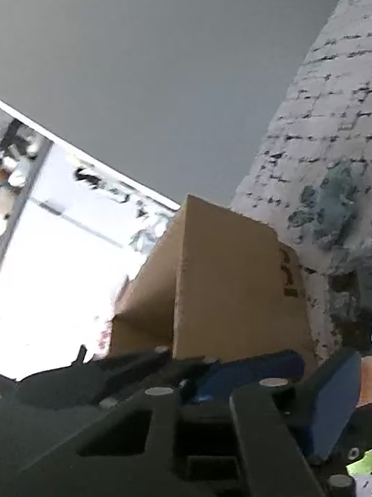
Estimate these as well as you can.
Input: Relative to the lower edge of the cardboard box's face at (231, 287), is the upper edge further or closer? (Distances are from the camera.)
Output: further
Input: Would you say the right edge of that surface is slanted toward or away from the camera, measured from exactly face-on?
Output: away
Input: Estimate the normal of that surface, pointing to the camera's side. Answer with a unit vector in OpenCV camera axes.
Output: x=0.40, y=-0.67, z=-0.63
